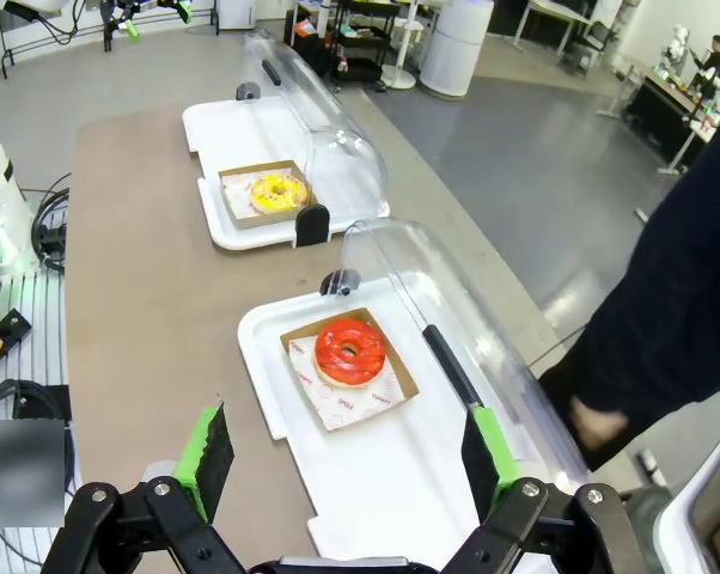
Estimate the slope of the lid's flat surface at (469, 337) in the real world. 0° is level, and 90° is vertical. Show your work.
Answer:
Normal (right, down, forward): (0.31, -0.64, -0.70)
Up: (0.15, -0.61, -0.78)
Result: 11 degrees.
